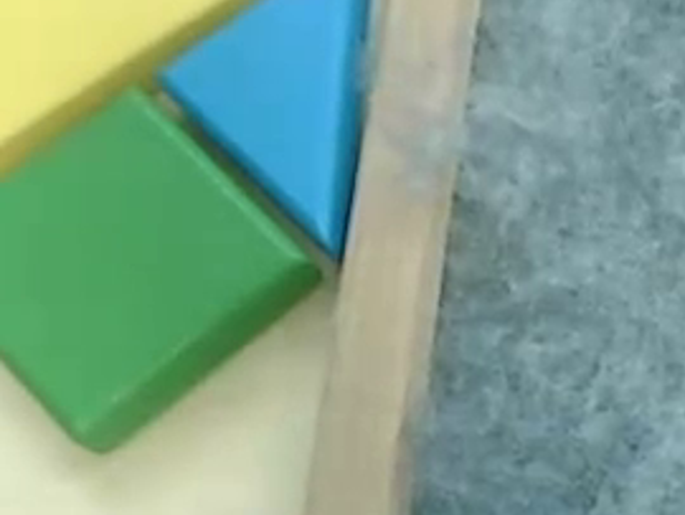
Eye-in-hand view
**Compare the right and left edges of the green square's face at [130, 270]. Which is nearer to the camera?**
The right edge

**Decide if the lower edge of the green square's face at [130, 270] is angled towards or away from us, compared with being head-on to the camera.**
Towards us

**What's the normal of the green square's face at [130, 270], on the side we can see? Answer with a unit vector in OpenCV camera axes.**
x=-0.31, y=-0.40, z=-0.86

